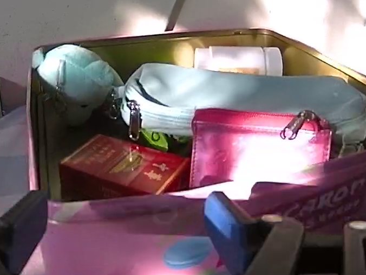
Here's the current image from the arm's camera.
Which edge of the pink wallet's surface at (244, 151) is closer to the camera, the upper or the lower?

upper

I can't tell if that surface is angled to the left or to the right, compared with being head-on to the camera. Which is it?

left

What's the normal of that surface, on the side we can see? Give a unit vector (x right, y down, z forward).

x=-0.35, y=0.28, z=-0.89

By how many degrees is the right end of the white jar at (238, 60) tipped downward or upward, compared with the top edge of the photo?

down by 3°

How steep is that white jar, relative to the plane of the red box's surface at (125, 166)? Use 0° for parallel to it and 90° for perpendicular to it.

1°

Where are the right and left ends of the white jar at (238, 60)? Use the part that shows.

(283, 62) and (193, 58)

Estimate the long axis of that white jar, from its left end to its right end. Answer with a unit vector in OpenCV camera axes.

x=1.00, y=0.05, z=-0.02

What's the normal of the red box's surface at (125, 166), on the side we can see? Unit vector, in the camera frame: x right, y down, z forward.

x=0.04, y=-0.87, z=-0.50

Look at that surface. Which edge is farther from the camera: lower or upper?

upper

